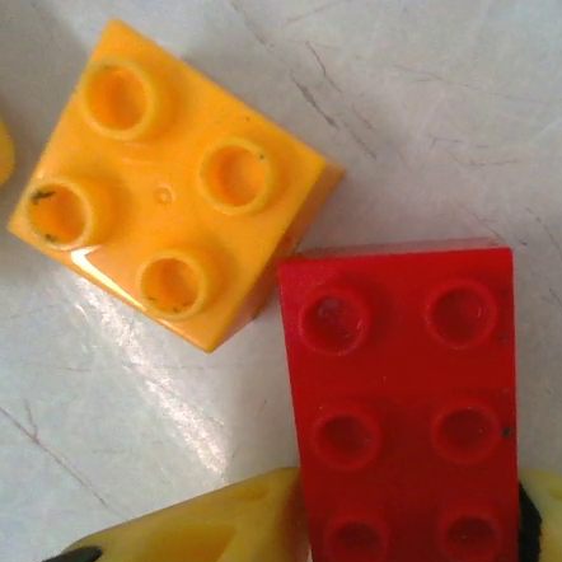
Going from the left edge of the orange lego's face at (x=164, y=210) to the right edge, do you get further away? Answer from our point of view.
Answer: No.
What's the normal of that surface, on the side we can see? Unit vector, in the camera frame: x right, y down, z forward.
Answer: (-0.25, 0.13, -0.96)
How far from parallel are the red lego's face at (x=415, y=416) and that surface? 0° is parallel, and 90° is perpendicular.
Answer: 2°.
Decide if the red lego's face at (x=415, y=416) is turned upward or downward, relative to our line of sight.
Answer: Downward.
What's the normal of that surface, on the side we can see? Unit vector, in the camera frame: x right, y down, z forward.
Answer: (-0.23, 0.15, -0.96)
